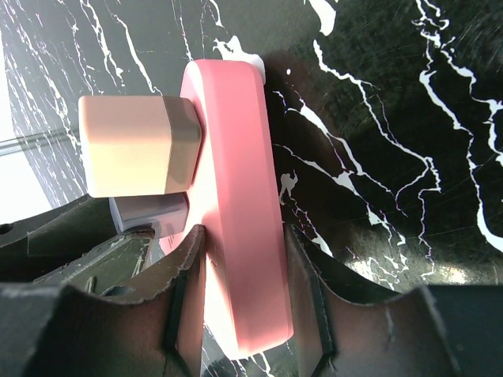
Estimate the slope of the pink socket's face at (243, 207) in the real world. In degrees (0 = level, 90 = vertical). 65°
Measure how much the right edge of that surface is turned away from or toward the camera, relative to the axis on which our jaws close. away by 15°
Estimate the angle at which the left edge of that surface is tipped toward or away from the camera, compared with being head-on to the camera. toward by 13°
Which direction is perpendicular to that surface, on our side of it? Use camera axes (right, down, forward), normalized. [0.25, -0.01, -0.97]
